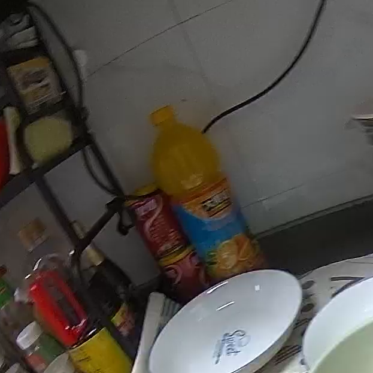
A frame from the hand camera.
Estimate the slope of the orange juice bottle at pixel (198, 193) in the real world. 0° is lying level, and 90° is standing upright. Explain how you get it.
Ends: lower (237, 279); upper (162, 107)
Axis, upper to lower (right, down, forward): (0.42, 0.90, 0.09)
Up: (-0.47, -0.86, -0.21)
Result: 82°

